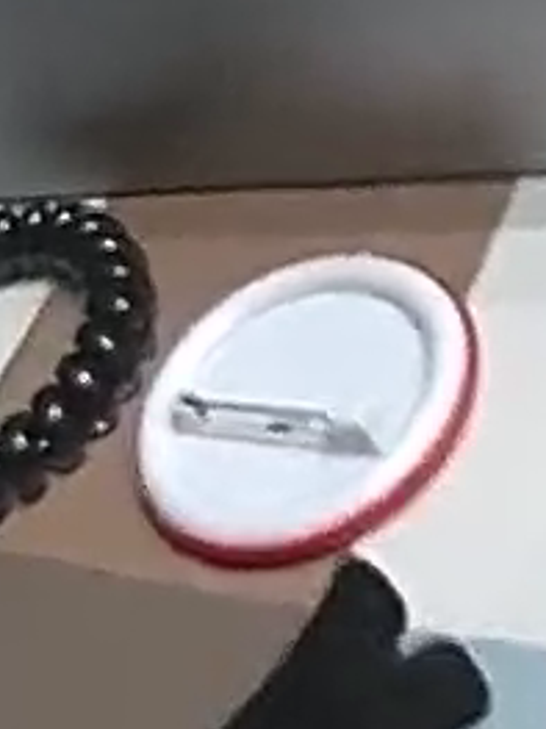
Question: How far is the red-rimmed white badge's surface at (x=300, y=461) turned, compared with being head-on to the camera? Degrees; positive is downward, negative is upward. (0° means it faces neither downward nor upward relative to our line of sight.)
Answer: -40

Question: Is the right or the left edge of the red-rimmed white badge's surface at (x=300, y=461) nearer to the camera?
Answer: the right edge

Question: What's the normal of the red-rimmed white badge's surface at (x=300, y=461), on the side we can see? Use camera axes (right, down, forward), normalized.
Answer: [-0.40, -0.63, -0.66]

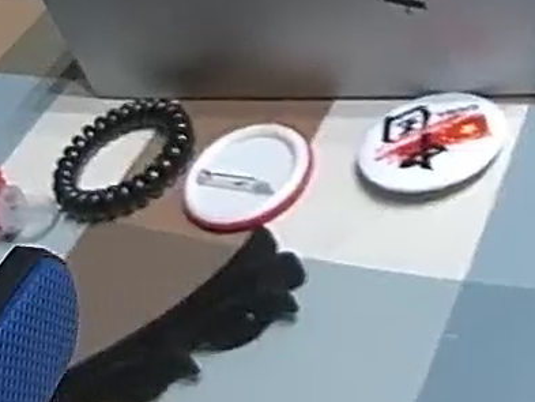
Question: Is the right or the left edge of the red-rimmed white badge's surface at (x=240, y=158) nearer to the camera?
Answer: the right edge

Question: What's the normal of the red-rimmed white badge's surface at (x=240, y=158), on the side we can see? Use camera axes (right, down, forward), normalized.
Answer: [-0.35, -0.67, -0.65]

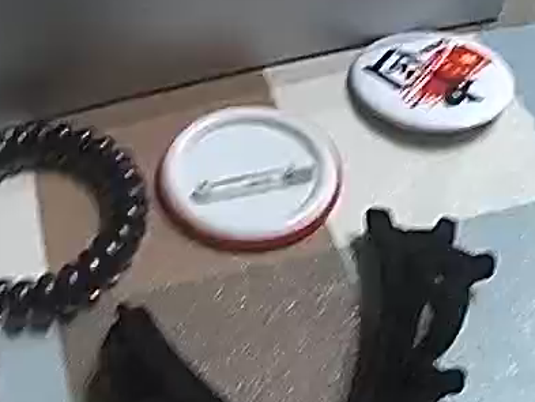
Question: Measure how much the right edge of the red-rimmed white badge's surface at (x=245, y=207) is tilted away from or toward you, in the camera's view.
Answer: away from me by 3 deg

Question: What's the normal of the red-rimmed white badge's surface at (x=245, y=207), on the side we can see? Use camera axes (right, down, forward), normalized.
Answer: [0.05, -0.66, -0.75]

